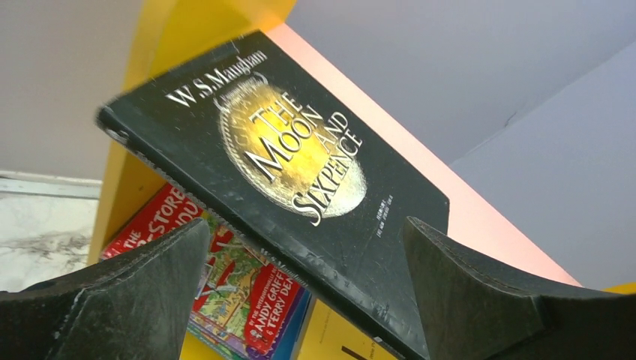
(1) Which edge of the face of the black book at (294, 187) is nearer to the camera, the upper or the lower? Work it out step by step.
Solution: Normal (right, down, forward): x=0.55, y=-0.50, z=-0.67
Result: The lower edge
